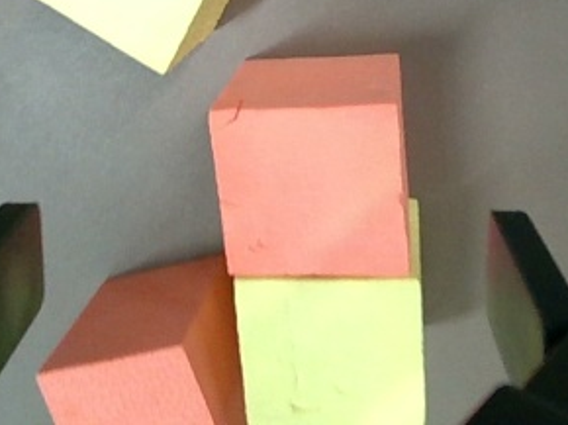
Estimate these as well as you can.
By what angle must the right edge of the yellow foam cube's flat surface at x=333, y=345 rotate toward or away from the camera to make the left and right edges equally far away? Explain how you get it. Normal (right, down, forward): [-0.15, 0.48, -0.87]
Result: turn it 7° away from the camera
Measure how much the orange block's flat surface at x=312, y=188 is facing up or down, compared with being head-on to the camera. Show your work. Normal (right, down, forward): [-0.17, 0.45, -0.88]
Result: 26° down
